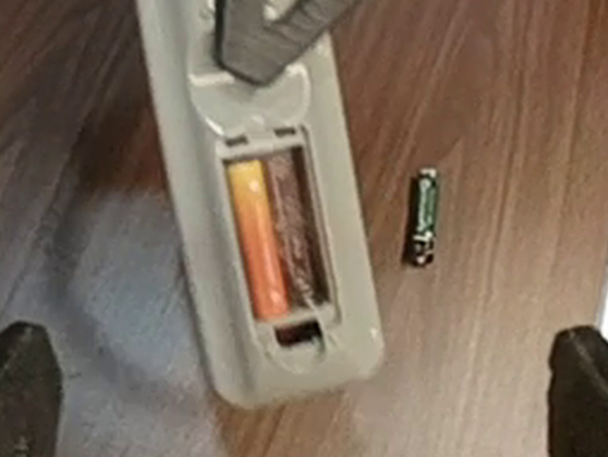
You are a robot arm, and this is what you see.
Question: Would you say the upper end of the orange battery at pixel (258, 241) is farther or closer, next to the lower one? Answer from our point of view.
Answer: closer

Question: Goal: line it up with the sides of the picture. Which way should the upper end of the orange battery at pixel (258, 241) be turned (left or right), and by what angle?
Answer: turn it 11 degrees right

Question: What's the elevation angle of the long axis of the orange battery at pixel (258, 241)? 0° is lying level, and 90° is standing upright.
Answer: 32 degrees

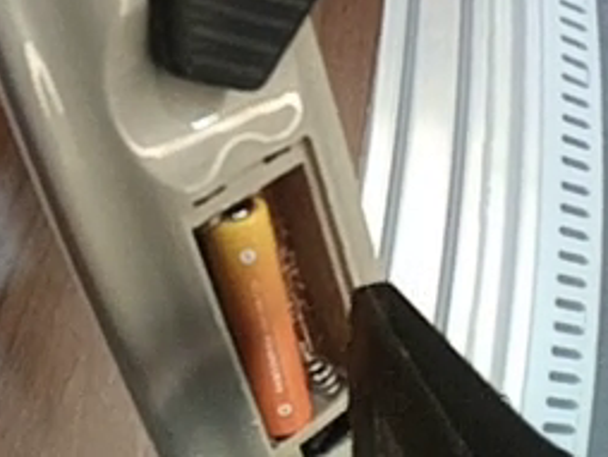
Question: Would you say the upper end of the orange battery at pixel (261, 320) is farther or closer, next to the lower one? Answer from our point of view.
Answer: closer

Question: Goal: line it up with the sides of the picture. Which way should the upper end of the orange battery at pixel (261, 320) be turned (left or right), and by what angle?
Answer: turn it 16 degrees right

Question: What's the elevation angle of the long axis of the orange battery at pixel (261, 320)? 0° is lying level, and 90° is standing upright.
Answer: 28 degrees

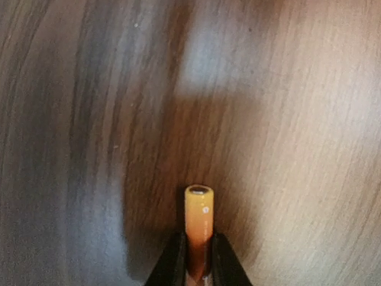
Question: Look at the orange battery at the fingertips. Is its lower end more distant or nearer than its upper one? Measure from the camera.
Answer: more distant

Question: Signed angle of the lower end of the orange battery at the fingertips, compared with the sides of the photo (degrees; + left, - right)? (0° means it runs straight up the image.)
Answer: -1

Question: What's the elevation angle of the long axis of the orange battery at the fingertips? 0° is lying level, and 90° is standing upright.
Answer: 0 degrees

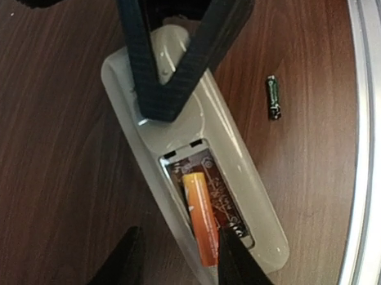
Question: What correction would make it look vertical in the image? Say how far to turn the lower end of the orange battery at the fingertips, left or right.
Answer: turn it 12 degrees left

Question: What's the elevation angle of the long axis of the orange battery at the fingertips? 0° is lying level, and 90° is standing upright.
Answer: 12 degrees

